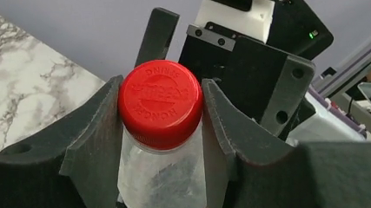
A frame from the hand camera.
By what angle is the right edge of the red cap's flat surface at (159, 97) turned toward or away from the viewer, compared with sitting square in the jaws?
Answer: 0 degrees
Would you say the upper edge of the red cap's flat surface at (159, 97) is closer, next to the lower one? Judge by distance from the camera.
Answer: No
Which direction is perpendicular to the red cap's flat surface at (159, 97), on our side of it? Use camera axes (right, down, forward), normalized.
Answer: (0.01, -0.46, -0.89)
